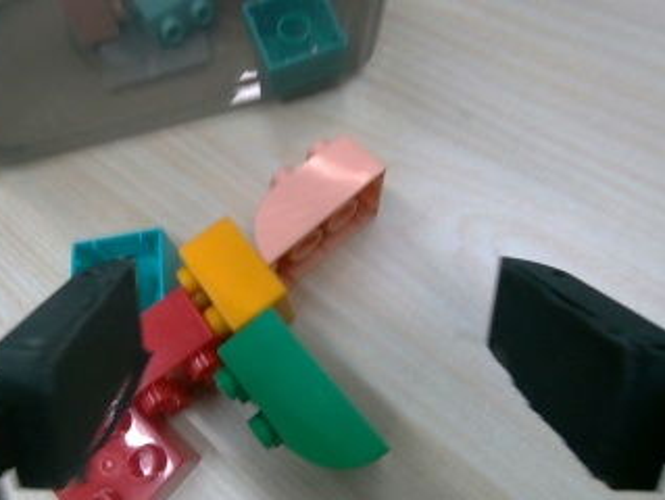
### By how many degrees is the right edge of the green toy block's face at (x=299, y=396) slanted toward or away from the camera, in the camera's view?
5° toward

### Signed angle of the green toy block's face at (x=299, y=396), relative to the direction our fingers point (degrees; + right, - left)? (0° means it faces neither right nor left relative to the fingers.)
-11

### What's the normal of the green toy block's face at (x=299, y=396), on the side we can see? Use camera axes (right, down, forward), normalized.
x=-0.02, y=-0.36, z=-0.93

